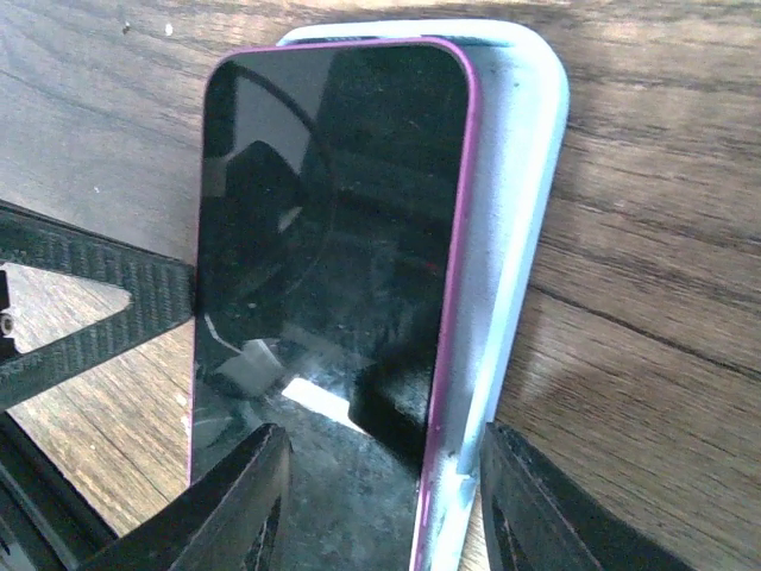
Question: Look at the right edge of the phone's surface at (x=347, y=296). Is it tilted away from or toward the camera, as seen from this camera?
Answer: toward the camera

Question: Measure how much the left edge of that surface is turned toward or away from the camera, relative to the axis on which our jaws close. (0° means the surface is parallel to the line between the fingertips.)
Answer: away from the camera by 29 deg

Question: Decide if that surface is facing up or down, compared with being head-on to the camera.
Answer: down

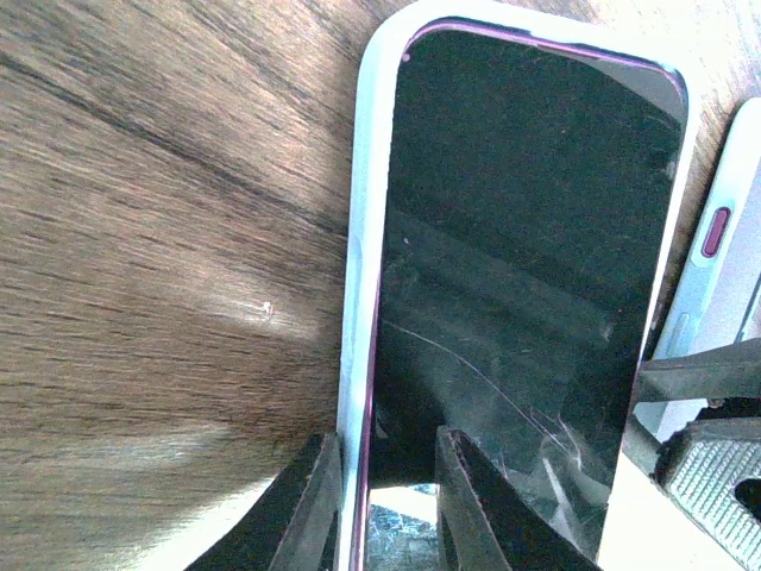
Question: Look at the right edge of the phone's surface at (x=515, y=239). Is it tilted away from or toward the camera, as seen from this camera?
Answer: away from the camera

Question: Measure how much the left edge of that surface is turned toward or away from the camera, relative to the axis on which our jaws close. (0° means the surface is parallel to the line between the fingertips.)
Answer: toward the camera by 22 deg

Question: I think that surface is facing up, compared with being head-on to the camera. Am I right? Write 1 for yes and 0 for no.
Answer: 0

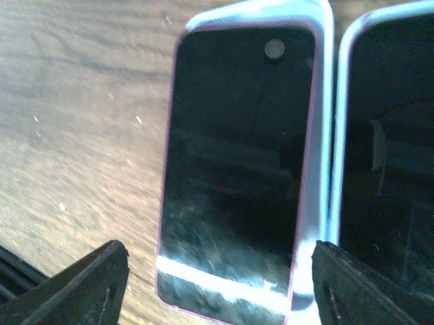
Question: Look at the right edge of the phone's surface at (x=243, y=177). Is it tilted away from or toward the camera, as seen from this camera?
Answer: toward the camera

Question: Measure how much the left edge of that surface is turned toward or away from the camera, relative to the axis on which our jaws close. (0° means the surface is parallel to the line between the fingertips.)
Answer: away from the camera by 19 deg

